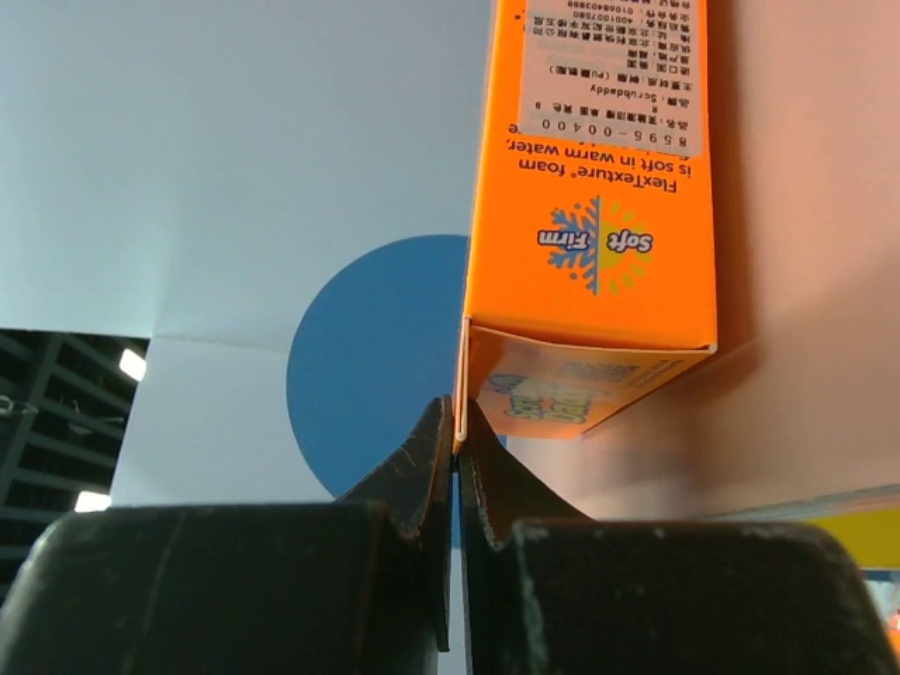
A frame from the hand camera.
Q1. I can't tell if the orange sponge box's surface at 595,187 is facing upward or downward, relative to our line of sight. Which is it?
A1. Upward.

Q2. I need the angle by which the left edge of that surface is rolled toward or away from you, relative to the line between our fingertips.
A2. 2° toward me.

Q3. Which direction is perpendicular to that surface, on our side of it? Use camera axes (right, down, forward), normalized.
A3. [0.02, -0.31, -0.95]

